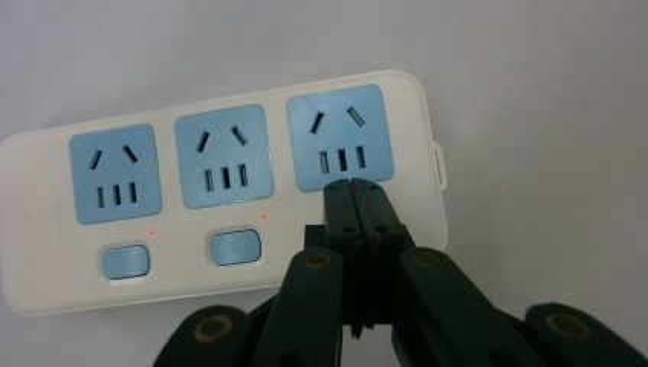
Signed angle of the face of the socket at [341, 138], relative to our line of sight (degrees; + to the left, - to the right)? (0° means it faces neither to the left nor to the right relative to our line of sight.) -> 1
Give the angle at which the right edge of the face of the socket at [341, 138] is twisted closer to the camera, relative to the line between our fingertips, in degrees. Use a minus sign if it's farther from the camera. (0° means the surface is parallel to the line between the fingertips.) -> 4
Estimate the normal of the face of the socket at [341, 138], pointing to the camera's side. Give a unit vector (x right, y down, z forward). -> x=-0.07, y=-0.05, z=-1.00
